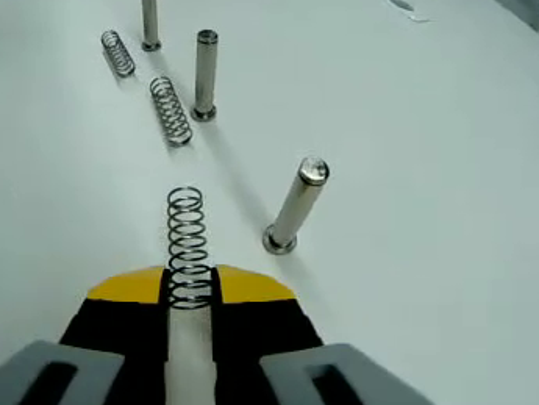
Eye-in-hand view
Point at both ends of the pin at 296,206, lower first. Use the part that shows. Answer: 270,252 and 320,158
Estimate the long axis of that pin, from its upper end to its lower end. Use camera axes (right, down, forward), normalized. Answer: x=-0.21, y=0.52, z=0.83
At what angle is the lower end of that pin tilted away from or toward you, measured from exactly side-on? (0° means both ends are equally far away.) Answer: 56 degrees away from me
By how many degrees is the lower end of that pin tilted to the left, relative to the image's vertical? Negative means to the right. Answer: 28
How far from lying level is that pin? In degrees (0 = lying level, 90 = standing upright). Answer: 89 degrees
